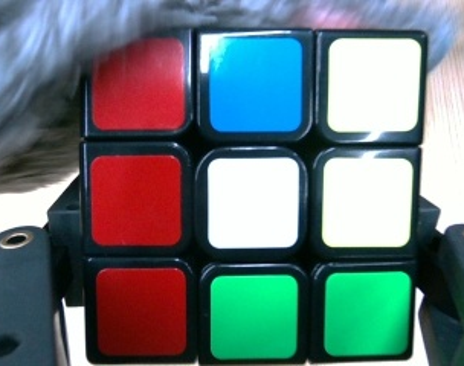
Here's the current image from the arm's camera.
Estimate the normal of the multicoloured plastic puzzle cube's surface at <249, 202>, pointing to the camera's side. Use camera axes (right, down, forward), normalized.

x=0.07, y=0.06, z=-1.00

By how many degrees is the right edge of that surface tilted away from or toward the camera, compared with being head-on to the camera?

7 degrees away.

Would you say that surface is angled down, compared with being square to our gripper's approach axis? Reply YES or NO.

NO

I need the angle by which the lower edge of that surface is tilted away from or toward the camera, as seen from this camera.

7 degrees away.

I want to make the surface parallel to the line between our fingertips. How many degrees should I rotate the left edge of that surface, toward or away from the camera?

Turn it 1 degree toward the camera.

